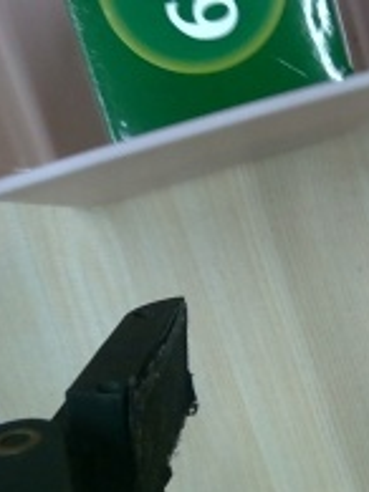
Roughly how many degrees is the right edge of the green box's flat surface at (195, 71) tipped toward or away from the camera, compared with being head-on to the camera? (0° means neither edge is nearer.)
4 degrees toward the camera
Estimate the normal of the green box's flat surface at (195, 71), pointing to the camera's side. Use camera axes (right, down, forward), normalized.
x=-0.10, y=0.01, z=-0.99
